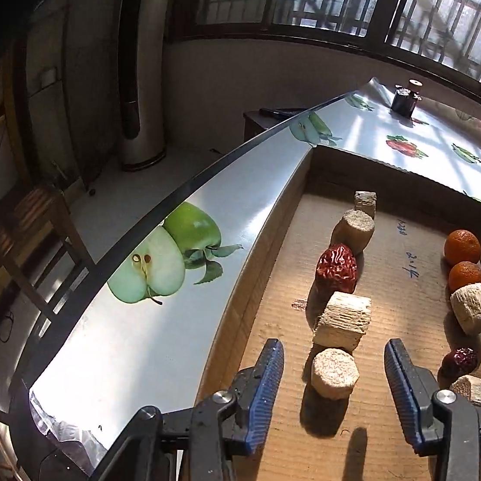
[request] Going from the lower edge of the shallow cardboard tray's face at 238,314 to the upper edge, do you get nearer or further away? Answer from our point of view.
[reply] Nearer
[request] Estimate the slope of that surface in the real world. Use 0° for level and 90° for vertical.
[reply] 78 degrees
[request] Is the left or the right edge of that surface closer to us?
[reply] The left edge
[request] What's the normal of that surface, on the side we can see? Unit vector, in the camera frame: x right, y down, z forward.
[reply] (0.91, 0.09, -0.40)
